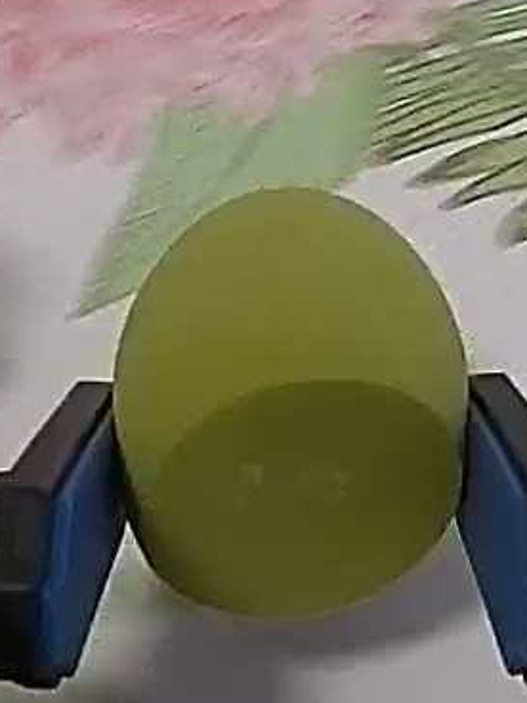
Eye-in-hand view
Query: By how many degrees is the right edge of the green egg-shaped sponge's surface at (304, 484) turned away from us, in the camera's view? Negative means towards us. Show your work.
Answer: Normal (right, down, forward): [0.07, 0.43, -0.90]
Result: 6
